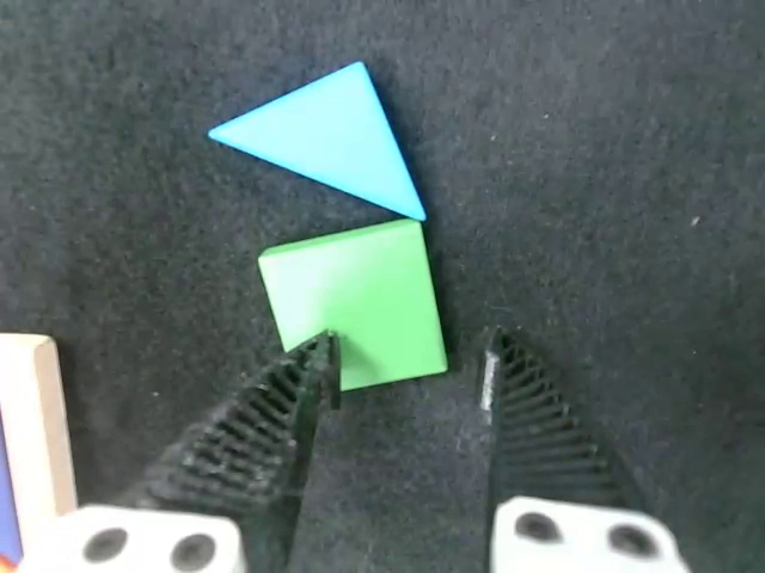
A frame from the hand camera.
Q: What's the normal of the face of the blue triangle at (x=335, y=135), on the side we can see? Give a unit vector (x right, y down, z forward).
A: x=0.05, y=0.30, z=-0.95
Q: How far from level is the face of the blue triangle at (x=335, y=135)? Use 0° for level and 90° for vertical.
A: 4°
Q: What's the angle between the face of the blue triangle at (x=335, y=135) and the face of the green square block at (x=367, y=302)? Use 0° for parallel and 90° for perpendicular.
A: 4°
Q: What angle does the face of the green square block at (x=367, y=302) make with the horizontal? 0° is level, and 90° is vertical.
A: 1°
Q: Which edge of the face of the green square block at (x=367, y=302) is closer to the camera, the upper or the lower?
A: the upper edge
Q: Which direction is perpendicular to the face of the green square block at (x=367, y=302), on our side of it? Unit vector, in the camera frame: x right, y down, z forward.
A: x=-0.01, y=0.26, z=-0.96
